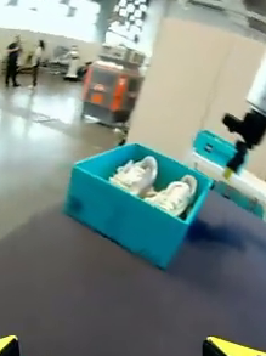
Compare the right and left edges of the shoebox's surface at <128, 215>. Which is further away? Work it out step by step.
Normal (right, down, forward): x=-0.41, y=0.28, z=-0.86
Result: Left

